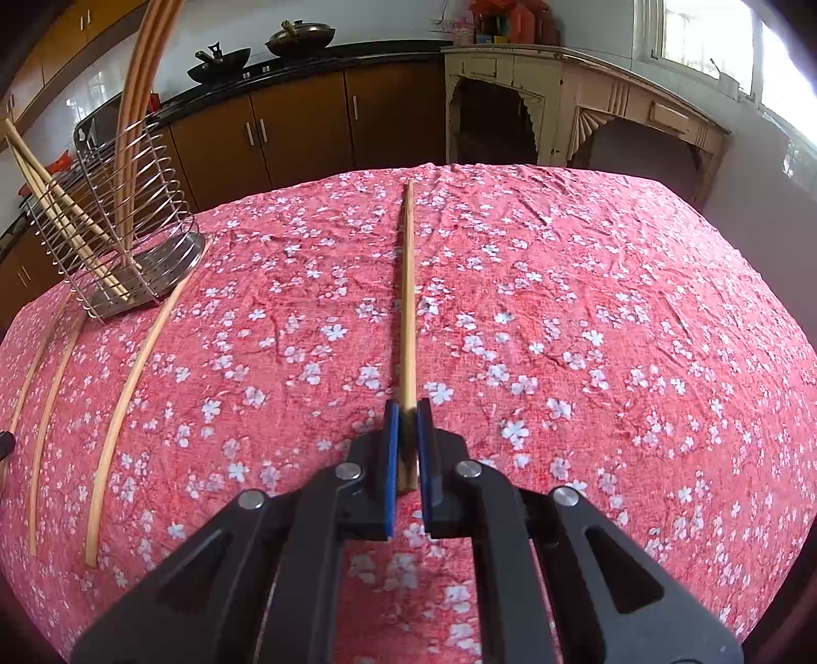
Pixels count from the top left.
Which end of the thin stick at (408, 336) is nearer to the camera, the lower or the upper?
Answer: the lower end
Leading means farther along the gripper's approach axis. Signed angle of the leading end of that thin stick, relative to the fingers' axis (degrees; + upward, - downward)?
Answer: 34
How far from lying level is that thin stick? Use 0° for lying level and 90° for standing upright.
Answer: 1 degree
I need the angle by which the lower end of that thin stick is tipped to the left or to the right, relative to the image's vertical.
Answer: 0 degrees
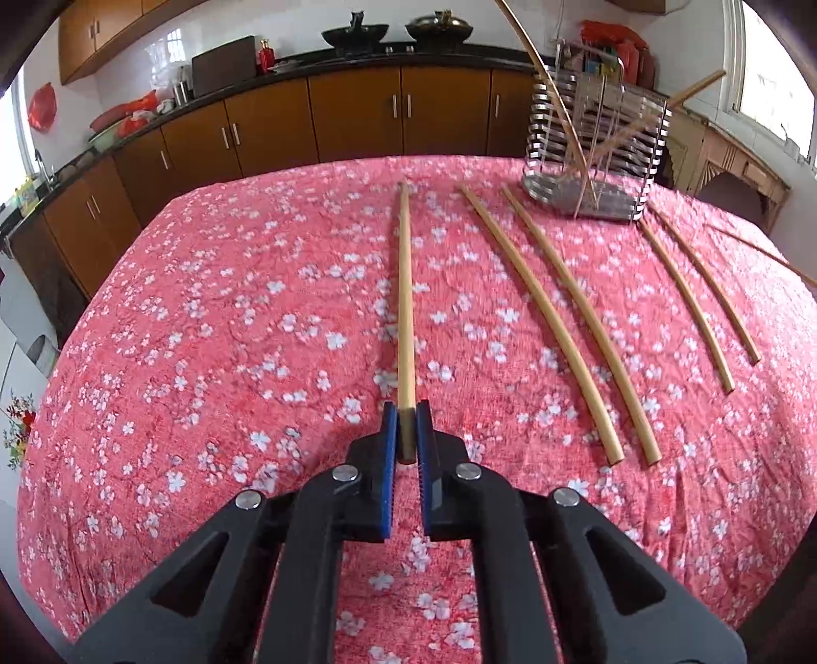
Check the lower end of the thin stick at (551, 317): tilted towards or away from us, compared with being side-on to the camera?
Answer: towards us
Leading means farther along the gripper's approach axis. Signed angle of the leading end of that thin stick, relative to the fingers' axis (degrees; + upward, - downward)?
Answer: 34
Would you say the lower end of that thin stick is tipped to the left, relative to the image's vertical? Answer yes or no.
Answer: no
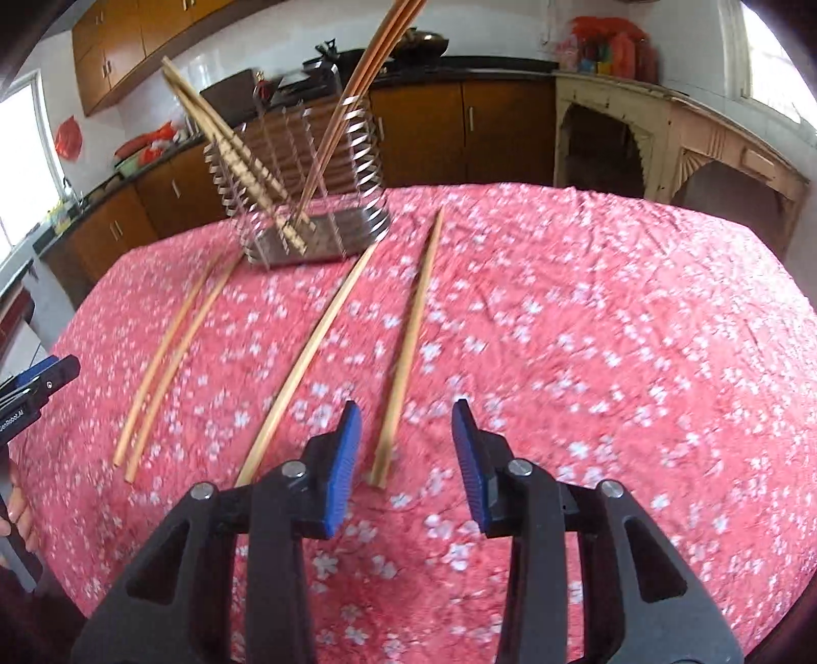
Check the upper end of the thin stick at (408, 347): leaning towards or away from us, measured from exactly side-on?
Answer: away from us
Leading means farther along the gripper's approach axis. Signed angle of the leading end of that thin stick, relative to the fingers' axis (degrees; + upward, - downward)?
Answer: 34
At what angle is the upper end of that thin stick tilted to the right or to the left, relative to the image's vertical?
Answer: 13 degrees to the right
